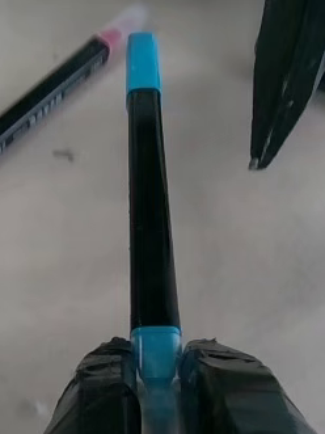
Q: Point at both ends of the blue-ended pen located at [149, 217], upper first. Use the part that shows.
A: [138, 33] and [159, 383]
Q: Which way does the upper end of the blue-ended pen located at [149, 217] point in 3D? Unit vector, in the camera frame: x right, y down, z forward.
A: [-0.07, -0.76, 0.65]
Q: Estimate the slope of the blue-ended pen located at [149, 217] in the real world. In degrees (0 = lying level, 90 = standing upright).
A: 8°.
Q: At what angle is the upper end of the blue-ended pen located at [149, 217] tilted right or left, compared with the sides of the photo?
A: 3° left.
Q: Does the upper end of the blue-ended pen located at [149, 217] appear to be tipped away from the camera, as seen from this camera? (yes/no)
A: Yes.
